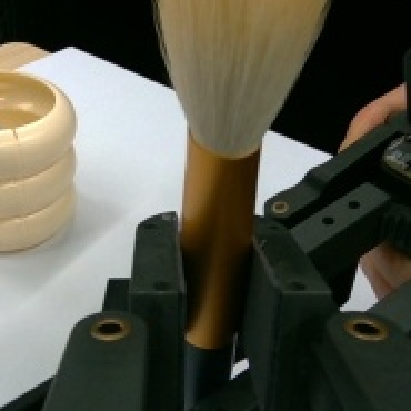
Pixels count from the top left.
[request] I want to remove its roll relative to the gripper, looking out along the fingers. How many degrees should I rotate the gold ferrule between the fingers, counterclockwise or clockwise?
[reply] turn it counterclockwise by 1 deg
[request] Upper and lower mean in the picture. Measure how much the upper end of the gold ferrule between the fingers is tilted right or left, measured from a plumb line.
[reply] left by 12 deg
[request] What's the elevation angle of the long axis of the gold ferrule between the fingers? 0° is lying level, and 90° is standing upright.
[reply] 67 deg
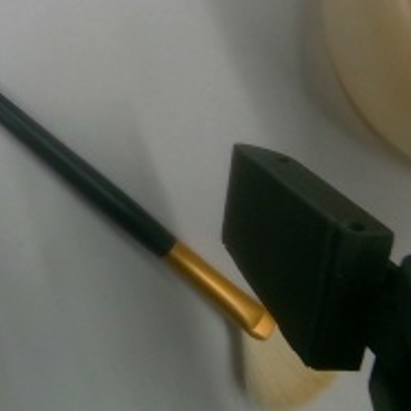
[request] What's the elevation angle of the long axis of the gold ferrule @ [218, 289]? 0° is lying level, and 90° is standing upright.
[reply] 2 deg
